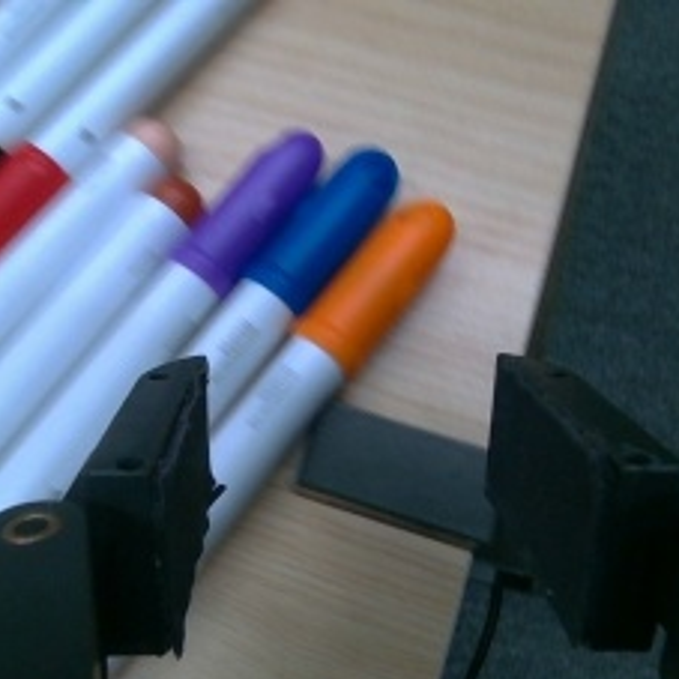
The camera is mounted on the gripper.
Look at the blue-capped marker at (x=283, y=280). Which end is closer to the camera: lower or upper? lower
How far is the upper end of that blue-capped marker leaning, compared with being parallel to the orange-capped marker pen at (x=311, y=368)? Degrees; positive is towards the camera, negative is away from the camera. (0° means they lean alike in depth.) 0
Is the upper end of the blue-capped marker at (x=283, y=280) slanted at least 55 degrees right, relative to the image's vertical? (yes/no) no
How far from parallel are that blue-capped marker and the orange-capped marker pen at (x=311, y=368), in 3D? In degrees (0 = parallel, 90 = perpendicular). 1 degree
